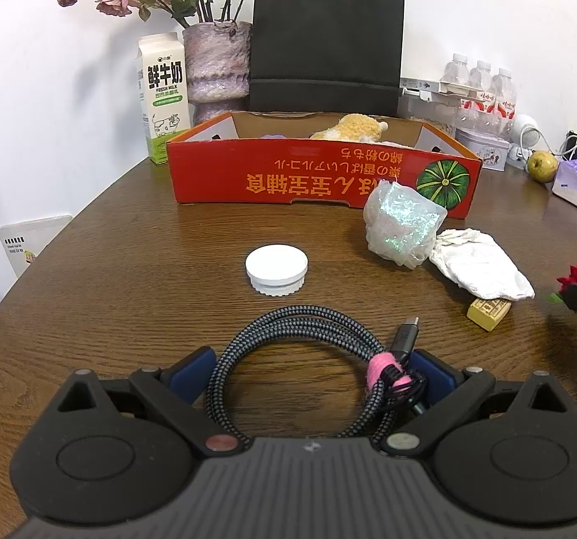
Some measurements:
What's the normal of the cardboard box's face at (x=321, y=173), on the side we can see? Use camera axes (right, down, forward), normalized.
(-0.12, 0.63, -0.77)

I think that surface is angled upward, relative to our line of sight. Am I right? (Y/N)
N

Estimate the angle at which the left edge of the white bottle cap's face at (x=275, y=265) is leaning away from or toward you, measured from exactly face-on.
Away from me by 3°

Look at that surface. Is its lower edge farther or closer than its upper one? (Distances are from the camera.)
Closer

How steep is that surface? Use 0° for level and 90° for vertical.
3°

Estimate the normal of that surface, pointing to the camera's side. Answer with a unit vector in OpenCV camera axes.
(0.00, -0.78, -0.63)

